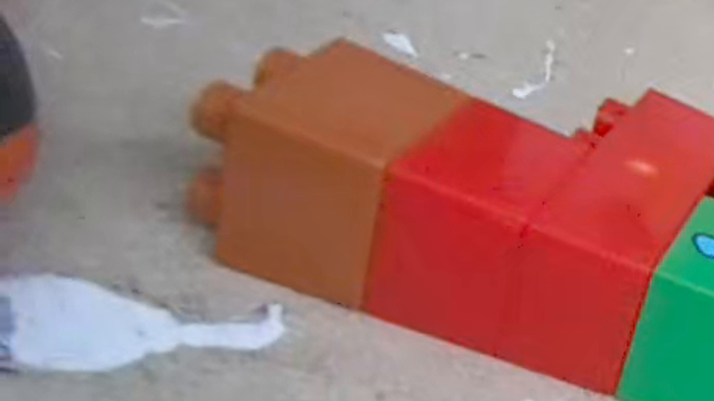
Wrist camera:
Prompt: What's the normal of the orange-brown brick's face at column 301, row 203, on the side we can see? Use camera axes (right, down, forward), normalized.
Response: x=-0.43, y=0.46, z=-0.78

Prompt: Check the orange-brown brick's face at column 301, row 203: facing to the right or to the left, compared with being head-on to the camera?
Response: Left.

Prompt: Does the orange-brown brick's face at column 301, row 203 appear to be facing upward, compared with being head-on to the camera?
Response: Nope.

